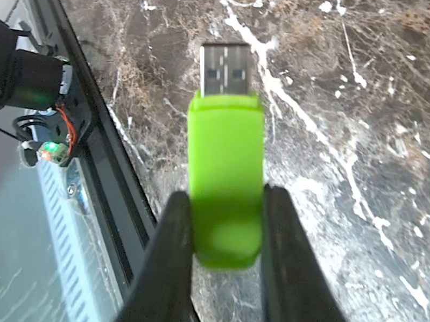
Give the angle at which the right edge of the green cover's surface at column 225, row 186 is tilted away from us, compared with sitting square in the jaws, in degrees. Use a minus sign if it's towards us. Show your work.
Normal (right, down, forward): x=-0.01, y=0.45, z=-0.89
Line between the fingertips: x=1.00, y=0.02, z=-0.04
Result: 2
